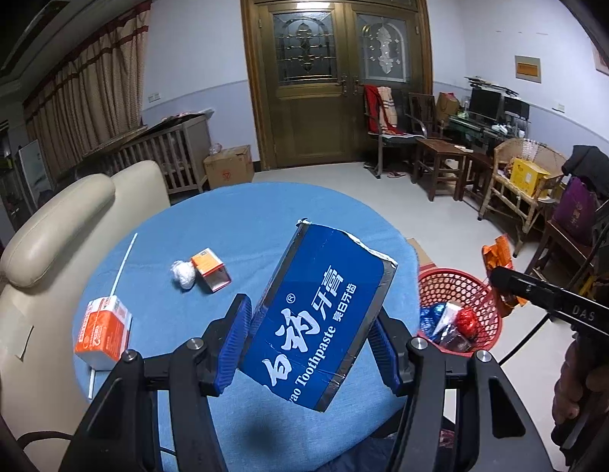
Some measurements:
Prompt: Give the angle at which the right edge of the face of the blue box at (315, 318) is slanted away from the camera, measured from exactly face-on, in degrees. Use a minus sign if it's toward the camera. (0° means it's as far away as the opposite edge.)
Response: -12

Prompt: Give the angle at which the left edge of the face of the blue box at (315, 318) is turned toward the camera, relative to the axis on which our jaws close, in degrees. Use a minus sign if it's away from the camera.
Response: -16

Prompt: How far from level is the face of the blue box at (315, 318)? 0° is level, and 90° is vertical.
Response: 34 degrees

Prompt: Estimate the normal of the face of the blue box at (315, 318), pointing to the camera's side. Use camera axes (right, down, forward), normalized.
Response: x=-0.26, y=-0.34, z=-0.90

